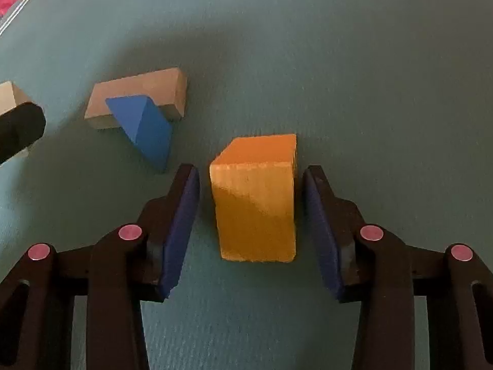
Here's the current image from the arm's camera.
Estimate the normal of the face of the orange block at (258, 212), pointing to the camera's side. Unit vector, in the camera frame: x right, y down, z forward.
(-0.20, 0.32, -0.92)
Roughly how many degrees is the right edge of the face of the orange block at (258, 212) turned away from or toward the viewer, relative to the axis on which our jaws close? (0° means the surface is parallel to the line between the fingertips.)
12 degrees toward.
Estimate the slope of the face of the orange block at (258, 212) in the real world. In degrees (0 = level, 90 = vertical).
42 degrees.
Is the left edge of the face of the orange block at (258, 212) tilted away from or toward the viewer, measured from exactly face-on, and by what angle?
10 degrees away.
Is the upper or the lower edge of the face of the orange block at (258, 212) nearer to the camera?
Upper.
